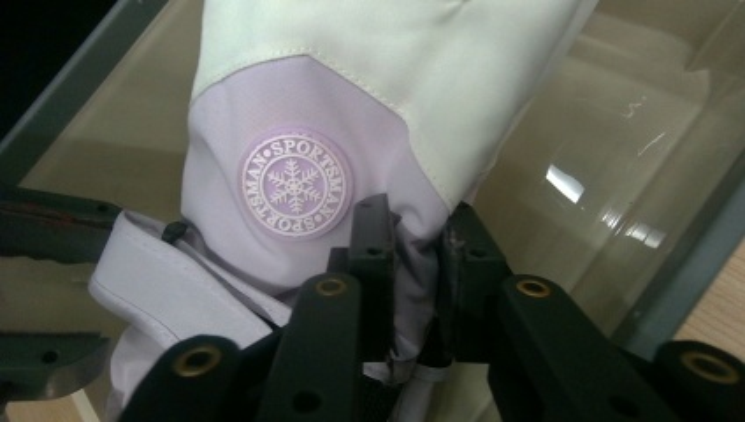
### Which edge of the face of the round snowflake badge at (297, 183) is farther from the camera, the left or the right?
Left.

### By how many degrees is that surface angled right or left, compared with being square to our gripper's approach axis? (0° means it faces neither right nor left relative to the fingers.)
Left by 6°.

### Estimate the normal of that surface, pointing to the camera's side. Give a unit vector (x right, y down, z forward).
[-0.09, 0.00, -1.00]

